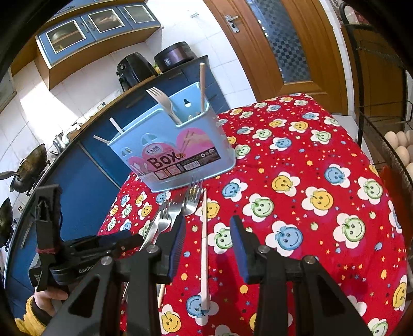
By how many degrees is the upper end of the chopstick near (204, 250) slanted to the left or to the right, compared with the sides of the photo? 0°
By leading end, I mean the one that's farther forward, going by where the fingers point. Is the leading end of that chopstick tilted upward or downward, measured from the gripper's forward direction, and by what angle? 26° up
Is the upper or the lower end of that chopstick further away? upper
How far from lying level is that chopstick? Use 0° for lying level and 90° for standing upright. 1°
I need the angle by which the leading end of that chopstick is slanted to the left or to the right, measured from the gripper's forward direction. 1° left
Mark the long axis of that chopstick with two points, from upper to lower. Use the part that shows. (204, 188) and (204, 310)
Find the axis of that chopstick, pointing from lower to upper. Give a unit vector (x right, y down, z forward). [-0.01, -0.60, 0.80]
